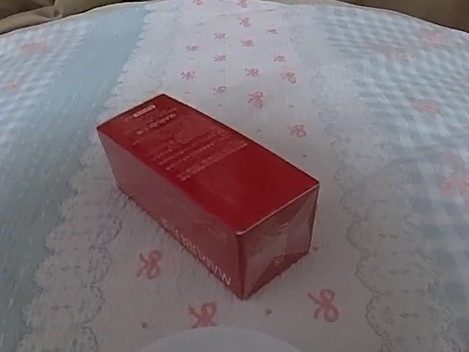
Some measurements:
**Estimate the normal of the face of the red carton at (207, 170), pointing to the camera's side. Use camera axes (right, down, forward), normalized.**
(-0.04, -0.74, -0.67)

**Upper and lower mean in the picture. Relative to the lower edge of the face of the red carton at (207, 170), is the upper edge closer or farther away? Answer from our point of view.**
farther away

